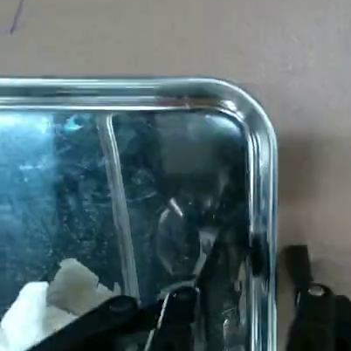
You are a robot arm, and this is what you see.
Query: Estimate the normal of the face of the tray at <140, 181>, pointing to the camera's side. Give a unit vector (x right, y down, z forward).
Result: (-0.30, 0.18, -0.94)
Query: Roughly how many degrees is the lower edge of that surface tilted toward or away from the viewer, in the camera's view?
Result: away from the viewer by 12 deg
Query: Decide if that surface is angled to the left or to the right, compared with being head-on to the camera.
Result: to the left
